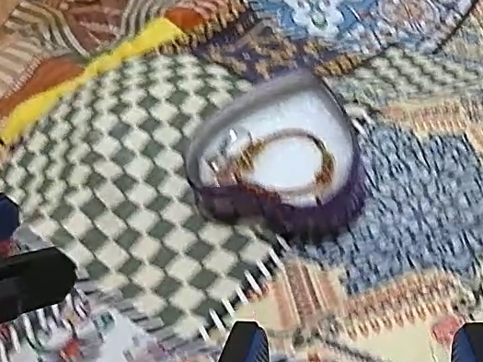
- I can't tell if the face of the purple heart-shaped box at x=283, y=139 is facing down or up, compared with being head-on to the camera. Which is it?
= Up
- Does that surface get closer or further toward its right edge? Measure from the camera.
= Closer
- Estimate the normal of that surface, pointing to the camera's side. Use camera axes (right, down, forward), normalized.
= x=-0.20, y=-0.65, z=-0.73
